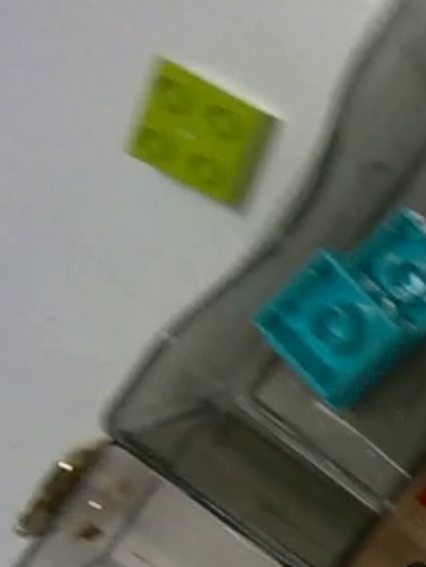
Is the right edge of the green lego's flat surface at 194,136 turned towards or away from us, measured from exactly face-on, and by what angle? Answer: Towards by 24 degrees.
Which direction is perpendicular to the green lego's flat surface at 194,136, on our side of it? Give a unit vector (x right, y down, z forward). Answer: [-0.40, 0.06, -0.92]
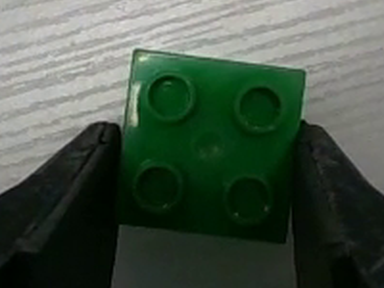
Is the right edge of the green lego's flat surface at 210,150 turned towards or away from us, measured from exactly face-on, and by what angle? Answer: Towards by 2 degrees.
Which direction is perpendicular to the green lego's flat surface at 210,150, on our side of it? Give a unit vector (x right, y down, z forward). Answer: [-0.06, 0.13, -0.99]
